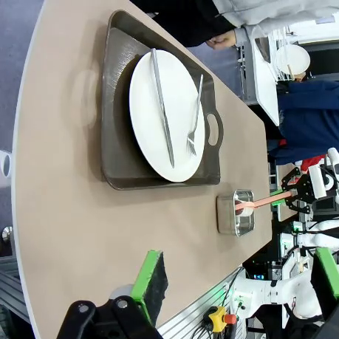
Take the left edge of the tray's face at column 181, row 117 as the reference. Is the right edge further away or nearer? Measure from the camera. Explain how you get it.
Normal (right, down, forward): x=0.77, y=-0.10, z=-0.63
Result: further away

